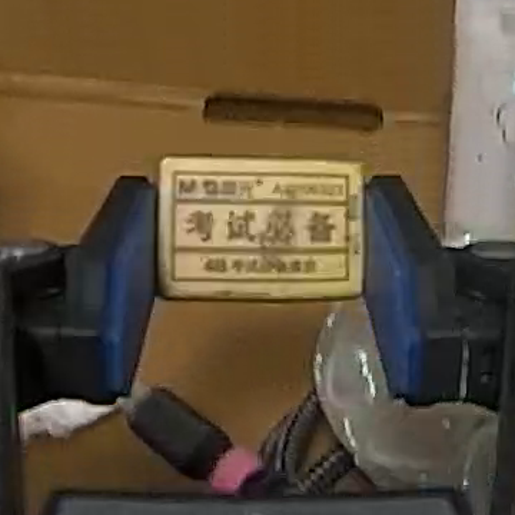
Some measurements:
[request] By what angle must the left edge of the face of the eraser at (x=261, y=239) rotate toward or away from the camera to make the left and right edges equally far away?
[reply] Turn it 4 deg away from the camera
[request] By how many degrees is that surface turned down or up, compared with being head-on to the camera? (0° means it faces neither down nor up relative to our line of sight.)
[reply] 3 deg up
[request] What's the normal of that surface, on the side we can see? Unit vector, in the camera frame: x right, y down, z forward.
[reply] [0.06, -0.03, -1.00]
